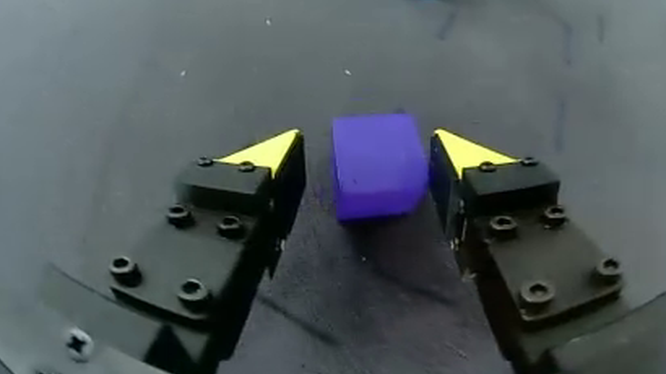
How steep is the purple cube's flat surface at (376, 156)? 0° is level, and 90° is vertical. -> 3°
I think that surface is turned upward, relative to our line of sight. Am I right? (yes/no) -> Yes
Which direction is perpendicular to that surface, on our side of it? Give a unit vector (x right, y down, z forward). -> [-0.02, -0.34, -0.94]
